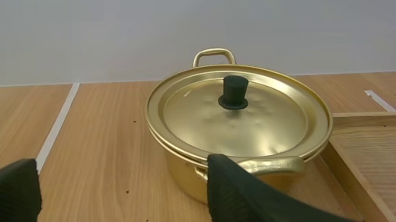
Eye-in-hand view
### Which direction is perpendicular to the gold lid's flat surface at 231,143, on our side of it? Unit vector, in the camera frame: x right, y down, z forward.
x=0.00, y=-0.83, z=-0.56

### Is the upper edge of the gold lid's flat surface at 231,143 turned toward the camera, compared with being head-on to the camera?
no

